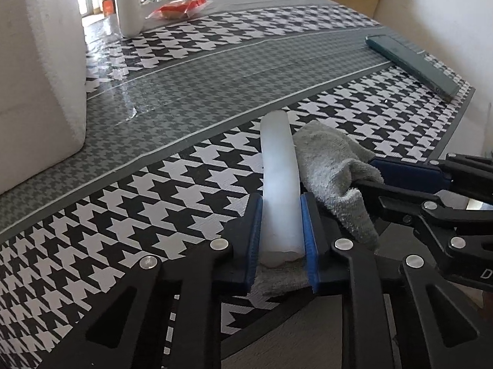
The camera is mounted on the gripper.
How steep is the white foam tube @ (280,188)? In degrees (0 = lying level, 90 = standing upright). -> 8 degrees
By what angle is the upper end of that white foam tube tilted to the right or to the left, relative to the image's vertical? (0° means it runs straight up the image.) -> left by 5 degrees
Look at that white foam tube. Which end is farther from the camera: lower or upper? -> upper
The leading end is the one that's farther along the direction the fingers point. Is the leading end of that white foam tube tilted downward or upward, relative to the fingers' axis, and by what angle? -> up by 26 degrees
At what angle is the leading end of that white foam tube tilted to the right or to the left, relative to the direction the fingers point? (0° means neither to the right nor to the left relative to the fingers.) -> left by 4 degrees
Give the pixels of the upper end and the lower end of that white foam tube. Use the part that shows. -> (274,110) and (286,266)
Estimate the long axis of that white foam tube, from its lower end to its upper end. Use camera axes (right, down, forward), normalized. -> x=0.03, y=-0.79, z=0.61
